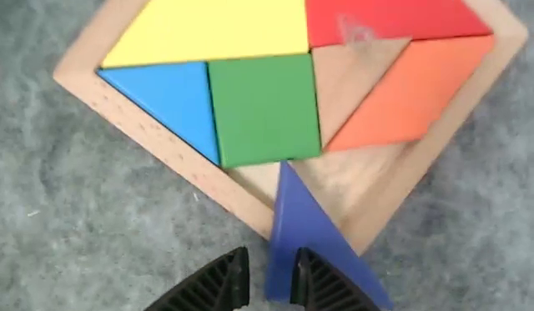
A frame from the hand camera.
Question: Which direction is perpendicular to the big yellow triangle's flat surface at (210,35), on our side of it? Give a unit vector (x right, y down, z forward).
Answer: x=0.10, y=-0.02, z=-0.99

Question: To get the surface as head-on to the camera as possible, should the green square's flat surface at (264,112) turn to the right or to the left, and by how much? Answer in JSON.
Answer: {"turn": "left", "degrees": 6}

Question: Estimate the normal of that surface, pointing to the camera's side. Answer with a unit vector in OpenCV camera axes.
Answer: x=0.12, y=0.00, z=-0.99

